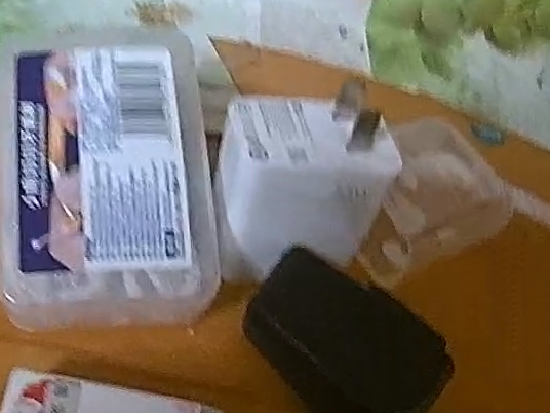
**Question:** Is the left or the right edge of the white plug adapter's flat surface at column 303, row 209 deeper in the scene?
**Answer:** The right edge

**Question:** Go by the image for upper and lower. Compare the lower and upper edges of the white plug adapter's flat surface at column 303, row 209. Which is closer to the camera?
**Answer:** The upper edge

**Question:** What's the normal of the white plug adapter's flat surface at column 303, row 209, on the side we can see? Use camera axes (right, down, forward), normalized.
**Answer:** (0.22, 0.74, -0.64)

